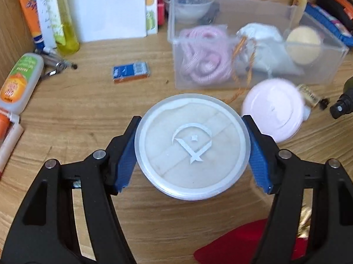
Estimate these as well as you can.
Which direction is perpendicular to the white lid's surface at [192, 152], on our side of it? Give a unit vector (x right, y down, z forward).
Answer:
[0.03, -0.37, -0.93]
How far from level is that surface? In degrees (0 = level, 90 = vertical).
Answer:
9°
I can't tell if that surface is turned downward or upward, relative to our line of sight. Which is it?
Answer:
up
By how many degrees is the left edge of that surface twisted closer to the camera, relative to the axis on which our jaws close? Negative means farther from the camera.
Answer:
5
